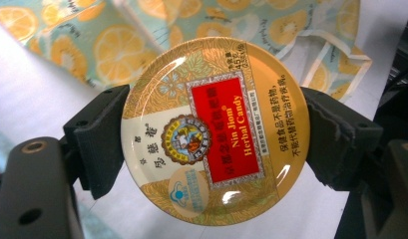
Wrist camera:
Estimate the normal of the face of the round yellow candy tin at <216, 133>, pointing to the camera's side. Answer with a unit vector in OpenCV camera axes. [0.06, 0.02, -1.00]
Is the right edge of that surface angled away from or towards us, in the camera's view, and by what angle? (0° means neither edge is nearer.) 7° away
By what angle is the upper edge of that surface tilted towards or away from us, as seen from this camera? 5° towards
